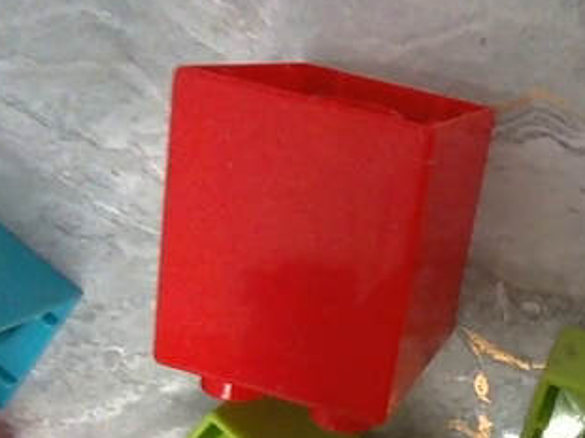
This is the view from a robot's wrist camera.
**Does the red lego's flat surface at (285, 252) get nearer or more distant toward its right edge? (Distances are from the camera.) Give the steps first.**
Normal (right, down, forward): (-0.45, 0.22, -0.87)
Result: Nearer.

